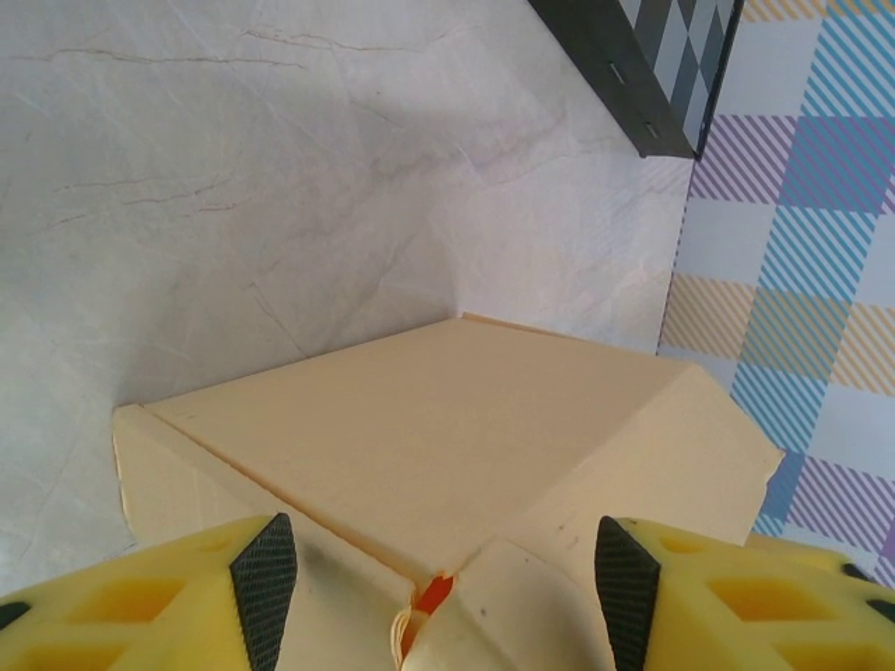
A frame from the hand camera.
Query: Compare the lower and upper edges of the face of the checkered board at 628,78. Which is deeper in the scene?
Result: lower
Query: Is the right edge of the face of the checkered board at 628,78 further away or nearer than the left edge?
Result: nearer
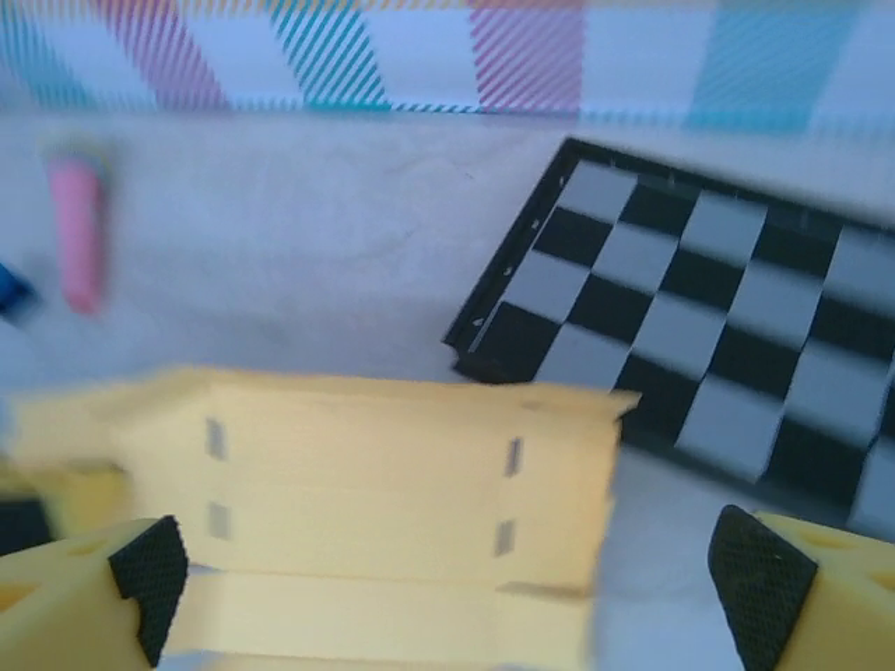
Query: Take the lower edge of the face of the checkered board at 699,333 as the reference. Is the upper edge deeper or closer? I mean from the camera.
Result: deeper
